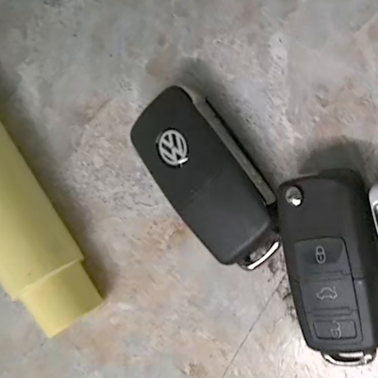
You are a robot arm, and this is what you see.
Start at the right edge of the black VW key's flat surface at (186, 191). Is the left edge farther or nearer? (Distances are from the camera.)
farther

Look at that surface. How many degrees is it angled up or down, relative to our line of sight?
4 deg down

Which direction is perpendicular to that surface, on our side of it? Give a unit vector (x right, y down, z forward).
(-0.58, 0.05, -0.81)

